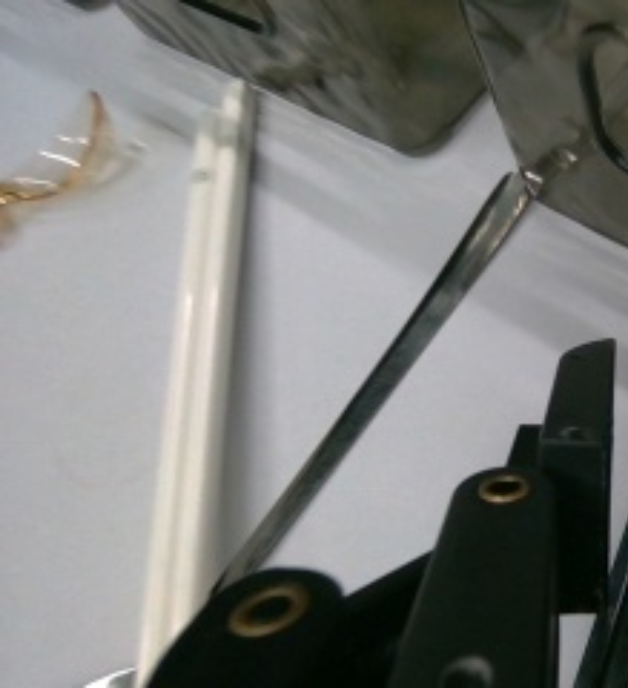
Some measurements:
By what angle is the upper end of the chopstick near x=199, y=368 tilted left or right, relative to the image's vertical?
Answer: Right by 5°.
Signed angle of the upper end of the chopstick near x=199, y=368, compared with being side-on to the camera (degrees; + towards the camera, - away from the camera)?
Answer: -31
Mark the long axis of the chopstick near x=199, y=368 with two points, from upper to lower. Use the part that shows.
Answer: x=228, y=77 and x=171, y=679
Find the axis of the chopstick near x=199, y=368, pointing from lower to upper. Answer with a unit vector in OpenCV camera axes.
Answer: x=0.00, y=-0.88, z=0.48
